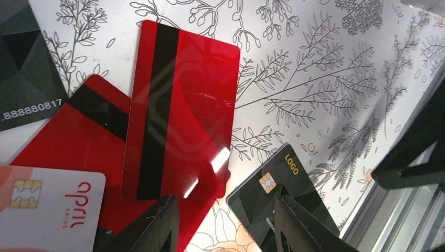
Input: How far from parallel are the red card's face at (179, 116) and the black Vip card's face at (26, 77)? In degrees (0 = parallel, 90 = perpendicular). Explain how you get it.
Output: Normal (right, down, forward): [0.41, 0.01, -0.91]
Other normal: [0.41, 0.01, -0.91]
Result: 0°
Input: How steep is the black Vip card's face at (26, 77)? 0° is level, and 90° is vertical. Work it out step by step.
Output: Normal (right, down, forward): [0.41, 0.01, -0.91]
Up: [0.40, 0.02, -0.92]
Result: 1°
